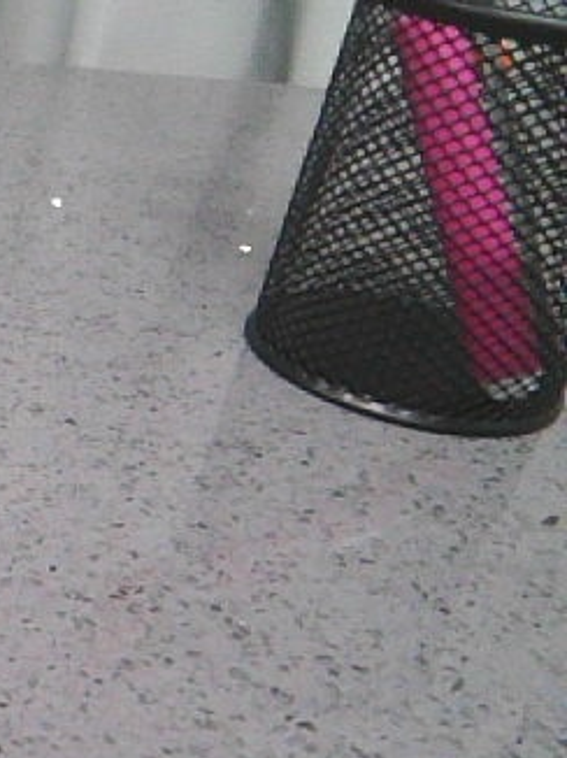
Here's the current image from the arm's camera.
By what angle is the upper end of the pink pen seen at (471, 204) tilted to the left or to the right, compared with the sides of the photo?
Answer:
13° to the left
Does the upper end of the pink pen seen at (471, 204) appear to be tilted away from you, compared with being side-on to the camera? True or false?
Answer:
False
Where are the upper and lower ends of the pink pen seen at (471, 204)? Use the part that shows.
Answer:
(425, 4) and (515, 398)
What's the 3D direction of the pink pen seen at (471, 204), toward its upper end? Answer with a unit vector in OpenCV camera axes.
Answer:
[-0.26, -0.92, -0.29]
